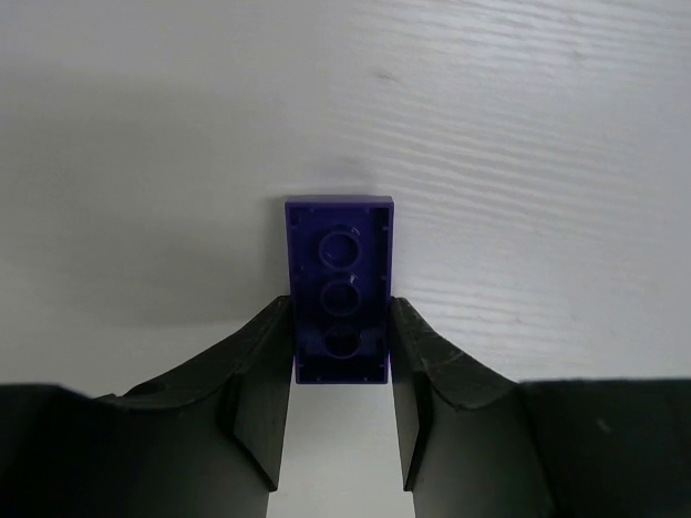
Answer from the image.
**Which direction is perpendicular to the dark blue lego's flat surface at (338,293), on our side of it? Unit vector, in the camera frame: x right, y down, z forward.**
x=0.01, y=0.28, z=-0.96

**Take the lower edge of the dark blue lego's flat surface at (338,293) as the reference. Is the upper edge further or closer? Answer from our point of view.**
Closer.

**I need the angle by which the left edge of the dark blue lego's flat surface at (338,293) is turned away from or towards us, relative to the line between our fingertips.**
Towards by 2°.

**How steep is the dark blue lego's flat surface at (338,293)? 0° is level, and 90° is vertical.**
6°.

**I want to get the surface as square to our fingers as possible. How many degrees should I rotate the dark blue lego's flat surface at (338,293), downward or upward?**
Turn it down by 34°.

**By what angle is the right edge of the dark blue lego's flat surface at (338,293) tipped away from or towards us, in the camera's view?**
0°.

